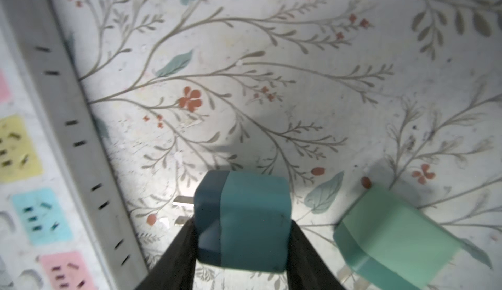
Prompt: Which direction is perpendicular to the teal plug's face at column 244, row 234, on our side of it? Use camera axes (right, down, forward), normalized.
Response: (-0.01, 0.28, -0.96)

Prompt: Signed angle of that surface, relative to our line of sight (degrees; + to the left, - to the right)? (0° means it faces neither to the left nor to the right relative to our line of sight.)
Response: 4

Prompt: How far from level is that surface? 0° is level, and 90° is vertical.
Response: 3 degrees

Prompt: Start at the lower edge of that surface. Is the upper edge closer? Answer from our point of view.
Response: yes

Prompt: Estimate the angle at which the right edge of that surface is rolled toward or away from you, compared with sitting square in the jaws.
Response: toward by 4 degrees

